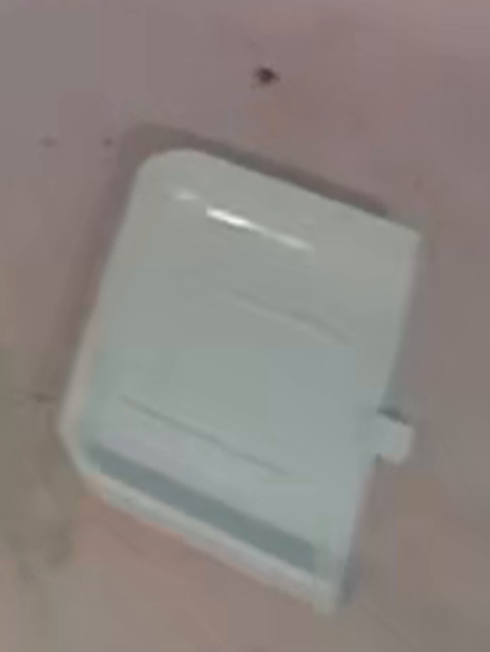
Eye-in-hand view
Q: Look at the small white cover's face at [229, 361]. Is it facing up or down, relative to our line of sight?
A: up
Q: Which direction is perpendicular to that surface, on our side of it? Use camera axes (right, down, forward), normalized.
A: [0.01, -0.19, -0.98]
